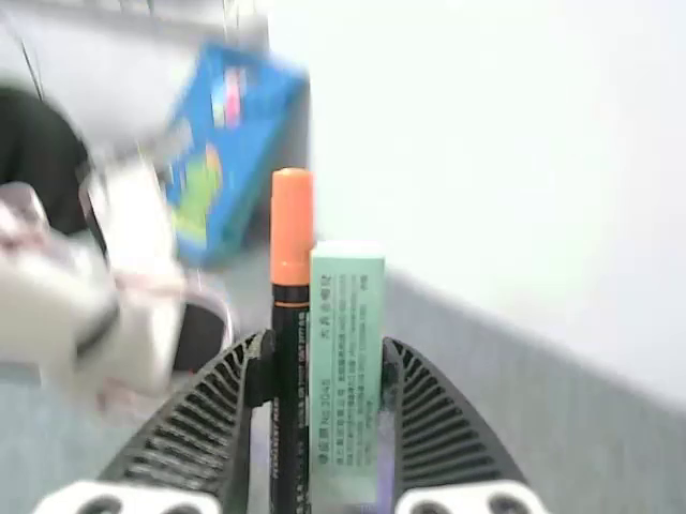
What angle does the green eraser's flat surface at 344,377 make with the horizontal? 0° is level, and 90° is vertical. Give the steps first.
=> Normal (right, down, forward): x=-0.06, y=0.22, z=-0.97
Up: x=0.04, y=-0.83, z=-0.56
Result: 69°
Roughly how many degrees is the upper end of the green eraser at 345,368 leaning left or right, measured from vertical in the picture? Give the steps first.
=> Ends: upper 348,241; lower 343,513
Result: Right by 1°
